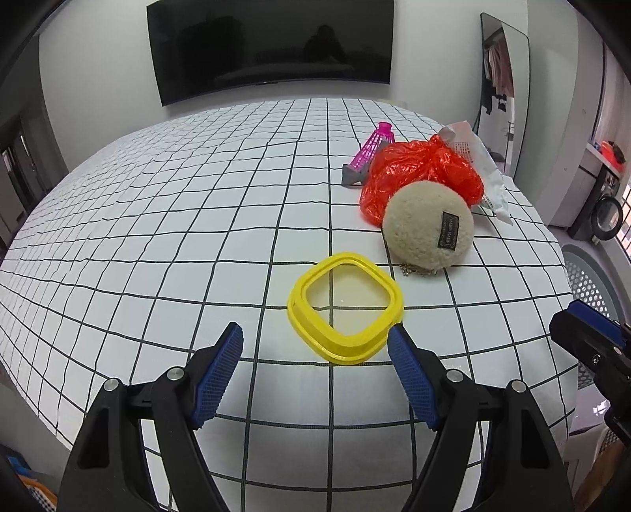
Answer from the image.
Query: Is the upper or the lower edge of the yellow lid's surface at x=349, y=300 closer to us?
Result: Lower.
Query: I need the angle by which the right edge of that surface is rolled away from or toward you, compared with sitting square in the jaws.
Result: 1 deg toward.
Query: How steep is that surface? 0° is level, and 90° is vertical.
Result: 1 deg.
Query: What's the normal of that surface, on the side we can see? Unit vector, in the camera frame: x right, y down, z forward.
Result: [-0.01, -0.66, -0.75]
